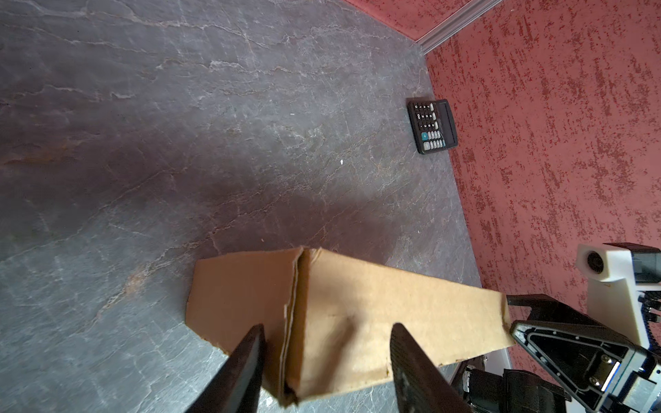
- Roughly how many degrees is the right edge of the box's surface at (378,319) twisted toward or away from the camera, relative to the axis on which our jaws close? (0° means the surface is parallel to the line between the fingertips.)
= 41 degrees away from the camera.
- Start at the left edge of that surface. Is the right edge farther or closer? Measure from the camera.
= Farther.
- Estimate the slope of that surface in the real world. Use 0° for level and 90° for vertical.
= 1 degree.
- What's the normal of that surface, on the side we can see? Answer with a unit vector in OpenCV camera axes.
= (0.67, -0.18, -0.72)
